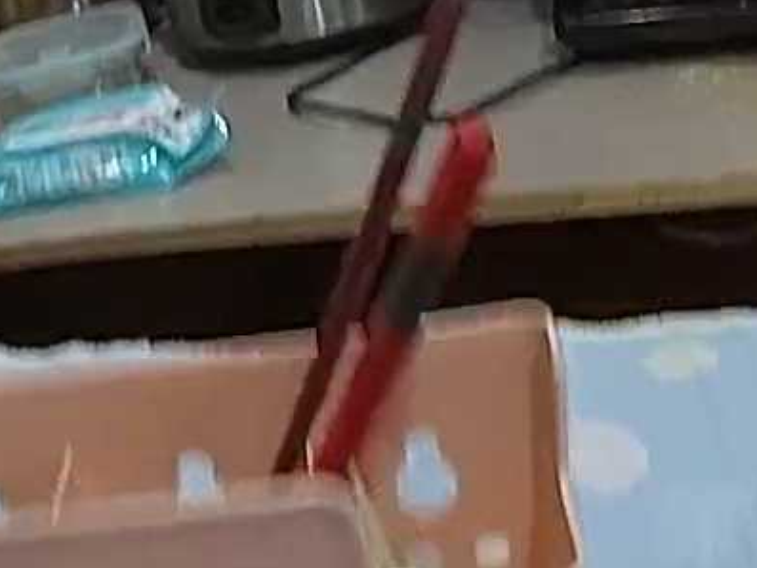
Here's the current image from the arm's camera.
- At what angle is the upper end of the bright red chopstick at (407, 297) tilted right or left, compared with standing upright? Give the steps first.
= Ends: upper (486, 119); lower (325, 475)
Axis, lower to upper (right, down, forward): [0.36, -0.82, -0.44]
Up: [-0.13, -0.89, -0.45]
Result: right by 29 deg
